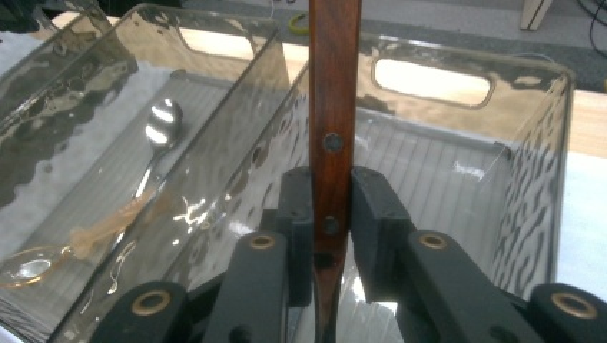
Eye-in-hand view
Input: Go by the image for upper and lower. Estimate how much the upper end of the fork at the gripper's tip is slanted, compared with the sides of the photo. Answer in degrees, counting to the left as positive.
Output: -2
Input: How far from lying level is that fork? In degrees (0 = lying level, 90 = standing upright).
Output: 45 deg.
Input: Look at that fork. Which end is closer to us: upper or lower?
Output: The upper end.
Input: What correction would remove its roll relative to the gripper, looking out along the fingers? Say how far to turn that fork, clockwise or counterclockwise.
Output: 0 deg.
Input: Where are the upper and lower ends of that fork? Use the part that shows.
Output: (336, 0) and (327, 326)
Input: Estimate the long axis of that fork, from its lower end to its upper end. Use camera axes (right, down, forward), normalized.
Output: x=0.01, y=-0.97, z=-0.23
